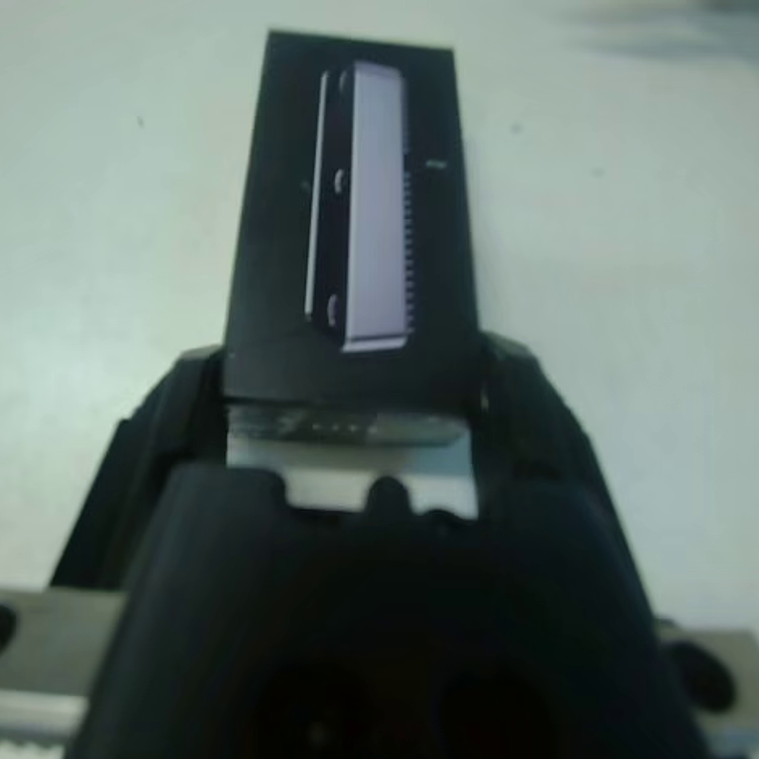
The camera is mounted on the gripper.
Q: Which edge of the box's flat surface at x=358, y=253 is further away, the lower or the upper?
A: the upper edge
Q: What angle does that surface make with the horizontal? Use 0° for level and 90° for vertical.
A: 5 degrees
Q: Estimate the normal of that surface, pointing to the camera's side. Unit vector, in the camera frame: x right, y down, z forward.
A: x=0.12, y=-0.37, z=-0.92
